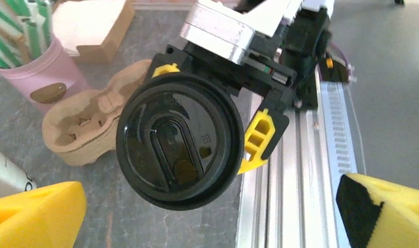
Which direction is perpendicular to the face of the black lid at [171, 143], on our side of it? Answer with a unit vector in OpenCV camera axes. [-0.19, 0.15, -0.97]
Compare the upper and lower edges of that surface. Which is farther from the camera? Lower.
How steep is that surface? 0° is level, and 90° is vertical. 40 deg.
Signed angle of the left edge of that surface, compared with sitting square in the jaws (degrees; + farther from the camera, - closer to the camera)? 10
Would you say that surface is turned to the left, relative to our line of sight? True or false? True.
